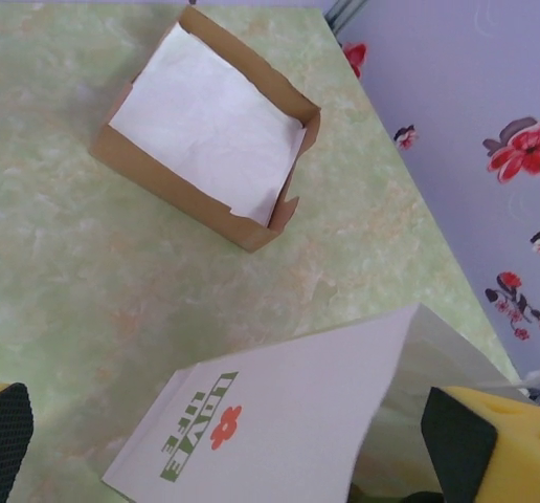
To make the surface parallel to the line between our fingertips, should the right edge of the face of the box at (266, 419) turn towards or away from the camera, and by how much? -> turn it away from the camera by 47°
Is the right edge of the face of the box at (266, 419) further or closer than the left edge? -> closer
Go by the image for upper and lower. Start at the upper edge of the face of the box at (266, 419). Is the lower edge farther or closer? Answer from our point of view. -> closer
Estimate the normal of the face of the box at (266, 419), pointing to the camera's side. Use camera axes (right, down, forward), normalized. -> x=-0.71, y=-0.67, z=-0.23
